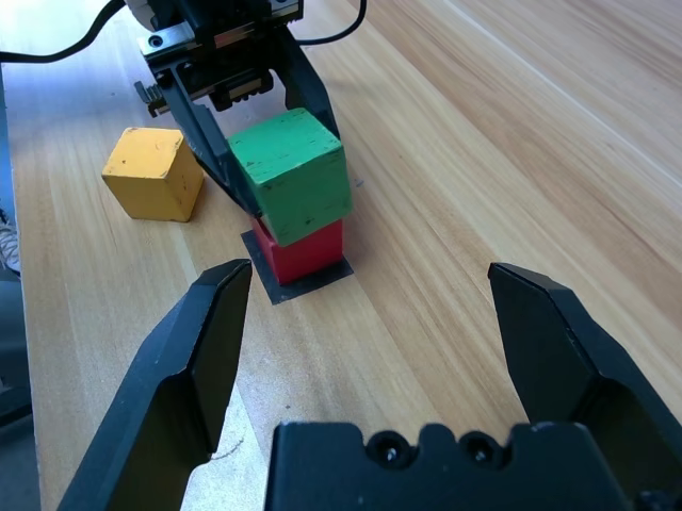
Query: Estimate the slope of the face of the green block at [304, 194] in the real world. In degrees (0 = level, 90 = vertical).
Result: 83°
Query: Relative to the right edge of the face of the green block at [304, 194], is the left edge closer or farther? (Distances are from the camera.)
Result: Closer
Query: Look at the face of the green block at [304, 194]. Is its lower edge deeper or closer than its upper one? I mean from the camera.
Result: Deeper
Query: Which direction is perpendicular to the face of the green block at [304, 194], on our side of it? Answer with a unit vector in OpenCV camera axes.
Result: [0.49, 0.66, -0.58]
